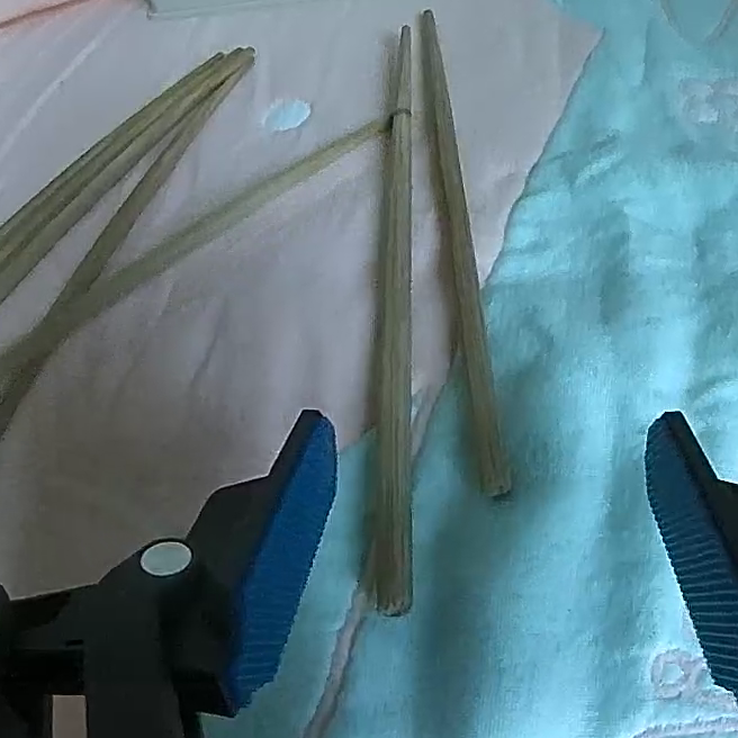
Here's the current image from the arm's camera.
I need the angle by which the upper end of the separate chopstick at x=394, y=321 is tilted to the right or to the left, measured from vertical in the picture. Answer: right by 1°
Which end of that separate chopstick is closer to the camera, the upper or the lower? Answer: lower
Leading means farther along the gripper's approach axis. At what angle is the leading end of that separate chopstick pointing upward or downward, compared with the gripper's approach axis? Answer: up by 30°
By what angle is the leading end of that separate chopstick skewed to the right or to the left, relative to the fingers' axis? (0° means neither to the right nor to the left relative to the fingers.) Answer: left by 5°
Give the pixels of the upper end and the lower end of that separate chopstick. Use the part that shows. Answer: x=405, y=26 and x=393, y=614
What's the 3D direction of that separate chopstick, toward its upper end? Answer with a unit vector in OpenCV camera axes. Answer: (0.04, -0.81, 0.58)
